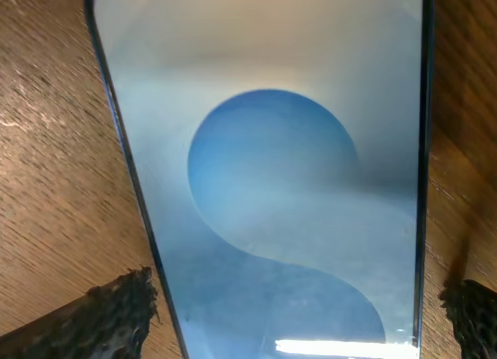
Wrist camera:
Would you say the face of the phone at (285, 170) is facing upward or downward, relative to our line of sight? Downward.
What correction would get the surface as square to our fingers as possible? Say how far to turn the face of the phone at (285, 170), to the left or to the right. Turn it to the right by 3°.
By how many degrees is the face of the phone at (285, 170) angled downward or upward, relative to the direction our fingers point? Upward by 6°.
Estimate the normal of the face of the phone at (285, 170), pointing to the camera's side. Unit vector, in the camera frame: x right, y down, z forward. [-0.22, 0.34, -0.92]
